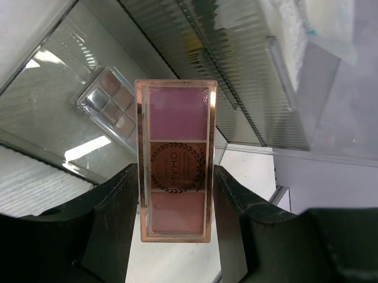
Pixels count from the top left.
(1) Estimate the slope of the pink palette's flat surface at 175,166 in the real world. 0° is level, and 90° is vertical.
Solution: 48°
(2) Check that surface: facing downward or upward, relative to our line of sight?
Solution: Down
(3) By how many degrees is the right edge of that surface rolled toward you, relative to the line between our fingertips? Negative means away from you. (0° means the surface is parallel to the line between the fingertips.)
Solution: -1
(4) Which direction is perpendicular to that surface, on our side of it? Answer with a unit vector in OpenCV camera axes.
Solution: x=0.02, y=0.23, z=-0.97
